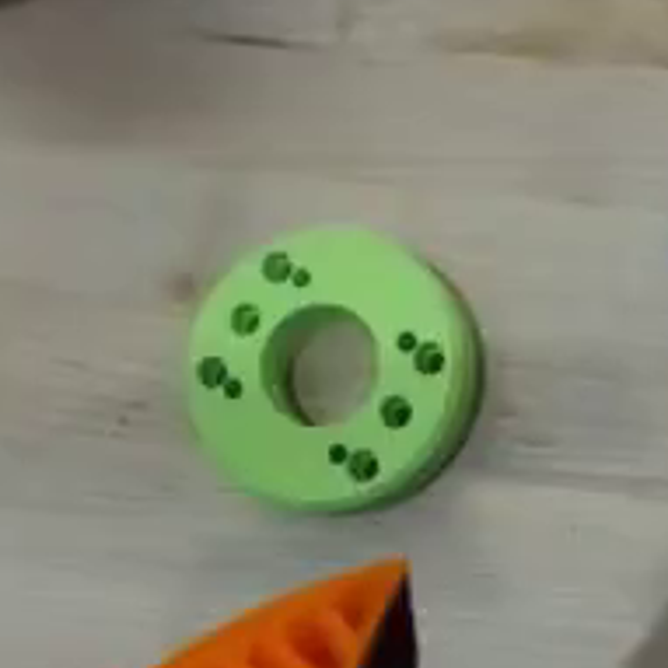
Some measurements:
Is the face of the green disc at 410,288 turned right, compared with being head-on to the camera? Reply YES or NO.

NO

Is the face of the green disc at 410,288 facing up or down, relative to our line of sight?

Up

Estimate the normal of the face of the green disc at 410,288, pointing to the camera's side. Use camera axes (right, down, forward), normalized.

x=-0.37, y=-0.22, z=-0.90

